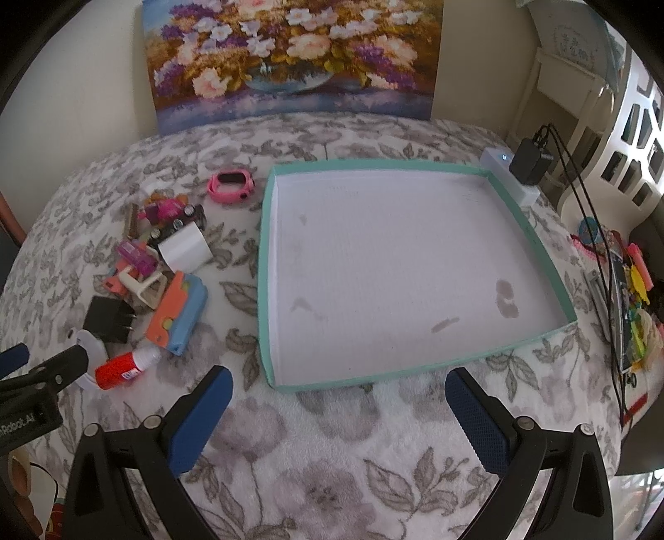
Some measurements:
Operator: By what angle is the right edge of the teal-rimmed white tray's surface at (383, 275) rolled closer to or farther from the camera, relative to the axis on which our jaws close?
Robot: 1 degree farther
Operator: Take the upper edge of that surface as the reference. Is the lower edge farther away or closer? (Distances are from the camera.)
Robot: closer
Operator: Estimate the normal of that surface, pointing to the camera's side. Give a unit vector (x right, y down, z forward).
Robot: (0.00, -0.55, -0.84)
